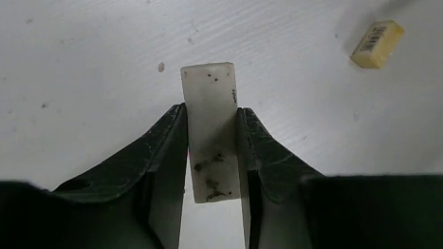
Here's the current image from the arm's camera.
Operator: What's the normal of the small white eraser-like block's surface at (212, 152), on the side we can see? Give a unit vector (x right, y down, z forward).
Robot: (-0.02, 0.21, -0.98)
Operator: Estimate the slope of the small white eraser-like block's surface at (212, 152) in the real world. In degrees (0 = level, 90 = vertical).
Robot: 16°
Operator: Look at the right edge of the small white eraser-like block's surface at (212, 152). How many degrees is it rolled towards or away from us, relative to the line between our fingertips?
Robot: 0°
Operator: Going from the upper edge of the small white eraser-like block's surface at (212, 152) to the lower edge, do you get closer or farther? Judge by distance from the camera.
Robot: farther
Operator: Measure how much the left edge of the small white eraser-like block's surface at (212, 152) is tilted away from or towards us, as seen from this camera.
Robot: away by 2°
